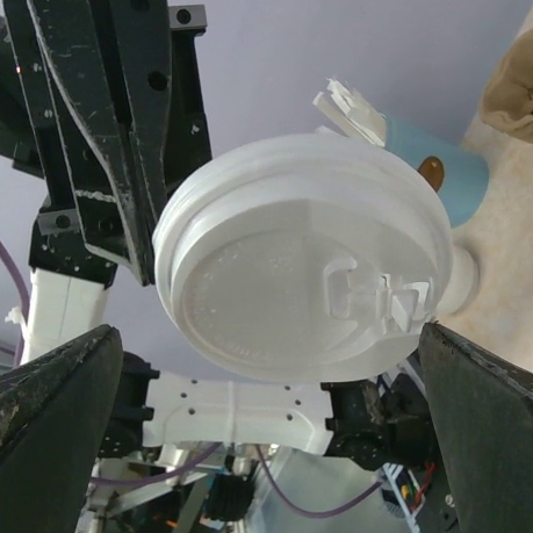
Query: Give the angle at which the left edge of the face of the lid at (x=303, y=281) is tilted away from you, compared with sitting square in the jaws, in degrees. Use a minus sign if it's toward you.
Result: 6
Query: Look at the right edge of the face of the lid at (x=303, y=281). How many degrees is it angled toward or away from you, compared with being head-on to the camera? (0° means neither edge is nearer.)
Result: toward by 5 degrees
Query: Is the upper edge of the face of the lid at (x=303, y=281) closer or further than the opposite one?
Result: closer
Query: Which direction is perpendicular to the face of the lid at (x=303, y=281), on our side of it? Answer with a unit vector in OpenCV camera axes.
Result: x=-0.12, y=0.60, z=-0.79
